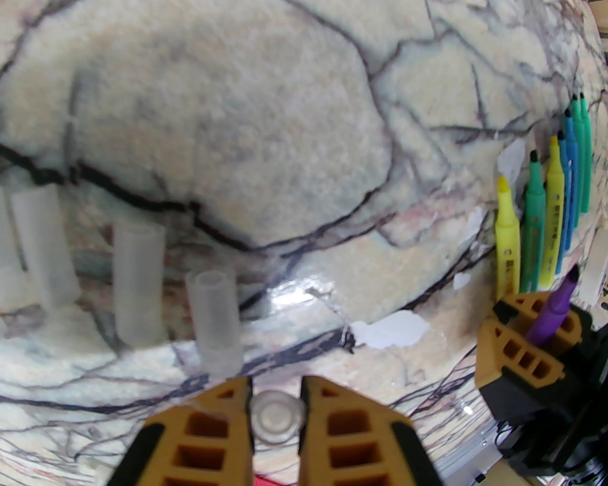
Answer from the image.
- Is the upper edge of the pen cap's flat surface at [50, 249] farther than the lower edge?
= no
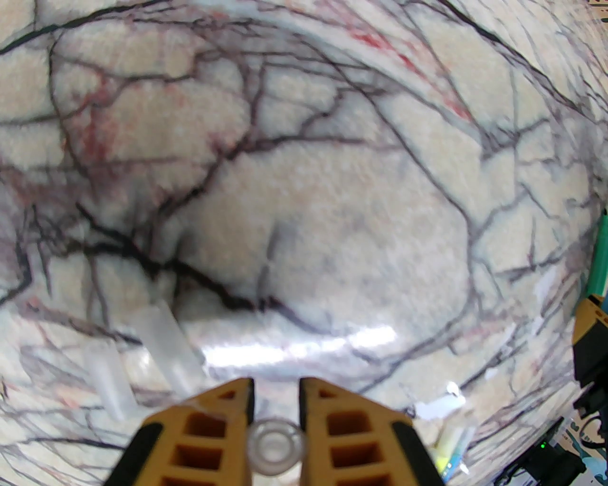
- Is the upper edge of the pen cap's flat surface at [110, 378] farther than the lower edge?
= no
